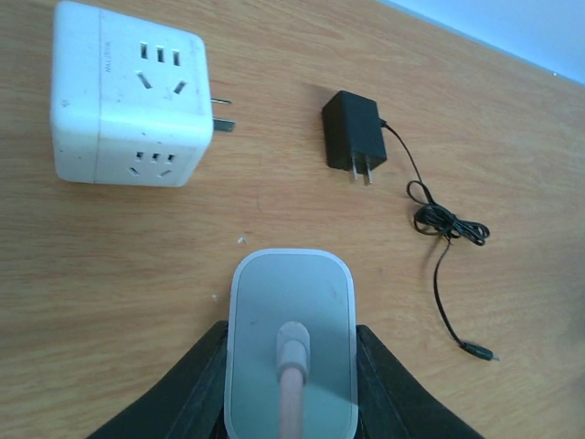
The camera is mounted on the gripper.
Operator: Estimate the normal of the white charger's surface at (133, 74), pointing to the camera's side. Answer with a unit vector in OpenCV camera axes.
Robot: (0.49, -0.31, -0.81)
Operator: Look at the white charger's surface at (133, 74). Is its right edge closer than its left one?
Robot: No.
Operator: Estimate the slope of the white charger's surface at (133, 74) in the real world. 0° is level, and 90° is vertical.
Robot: 1°.
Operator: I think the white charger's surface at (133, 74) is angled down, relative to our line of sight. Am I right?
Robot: No.
